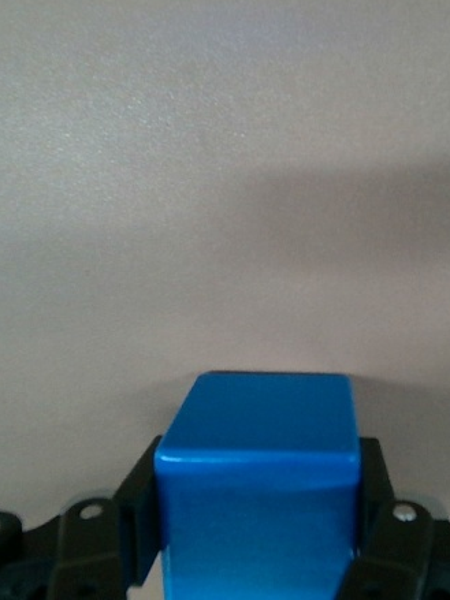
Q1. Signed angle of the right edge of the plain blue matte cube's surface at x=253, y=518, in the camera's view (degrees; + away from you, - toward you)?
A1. -7

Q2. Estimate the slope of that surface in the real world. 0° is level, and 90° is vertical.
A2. 3°

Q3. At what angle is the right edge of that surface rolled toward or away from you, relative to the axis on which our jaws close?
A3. 1° toward

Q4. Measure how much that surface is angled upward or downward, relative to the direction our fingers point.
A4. 6° down

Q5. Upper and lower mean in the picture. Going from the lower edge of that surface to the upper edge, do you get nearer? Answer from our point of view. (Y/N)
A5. Y

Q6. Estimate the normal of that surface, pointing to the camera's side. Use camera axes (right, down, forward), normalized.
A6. [-0.16, 0.27, -0.95]

